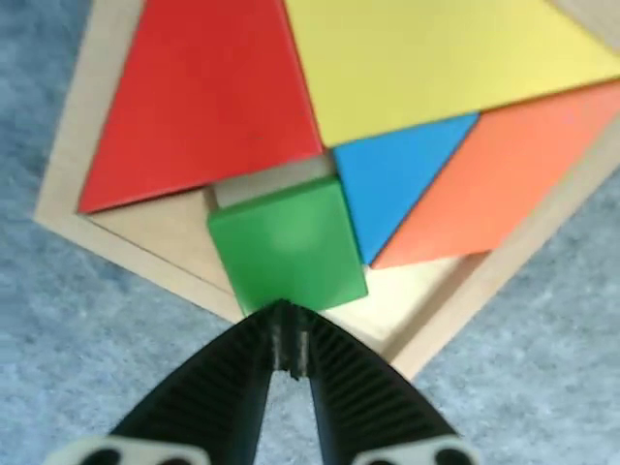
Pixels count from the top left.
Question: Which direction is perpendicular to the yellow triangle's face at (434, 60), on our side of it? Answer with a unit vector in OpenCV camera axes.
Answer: (-0.10, 0.41, -0.90)

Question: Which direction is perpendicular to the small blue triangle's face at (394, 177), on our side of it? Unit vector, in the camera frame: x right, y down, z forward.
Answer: (-0.11, 0.48, -0.87)

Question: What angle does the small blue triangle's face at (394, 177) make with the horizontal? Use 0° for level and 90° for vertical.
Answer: 2 deg

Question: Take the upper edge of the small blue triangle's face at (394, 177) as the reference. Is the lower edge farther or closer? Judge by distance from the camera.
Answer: Farther

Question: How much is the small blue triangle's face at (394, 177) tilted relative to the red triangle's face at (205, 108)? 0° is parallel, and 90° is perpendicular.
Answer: 3 deg

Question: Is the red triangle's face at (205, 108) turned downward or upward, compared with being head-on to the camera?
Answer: Down

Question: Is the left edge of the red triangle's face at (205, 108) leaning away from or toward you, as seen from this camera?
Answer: Away

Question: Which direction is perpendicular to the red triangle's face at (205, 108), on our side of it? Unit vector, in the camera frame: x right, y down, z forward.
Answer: (-0.12, 0.43, -0.90)

